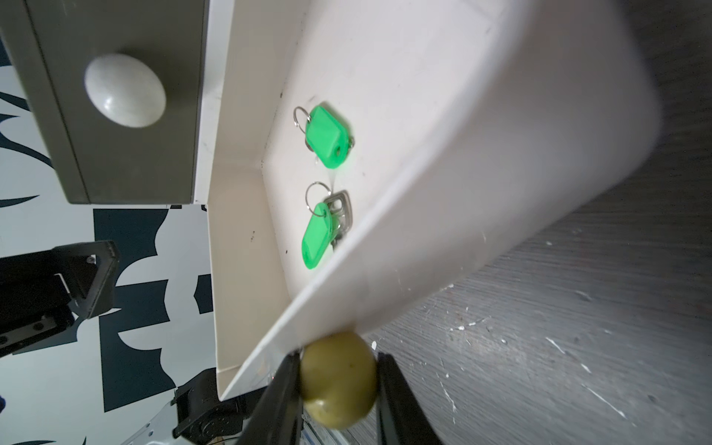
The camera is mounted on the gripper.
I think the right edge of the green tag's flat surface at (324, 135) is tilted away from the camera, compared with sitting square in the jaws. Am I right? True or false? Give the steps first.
Normal (right, down, forward): (-0.71, 0.01, -0.70)
Line between the fingertips: (1.00, 0.01, 0.04)
Result: false
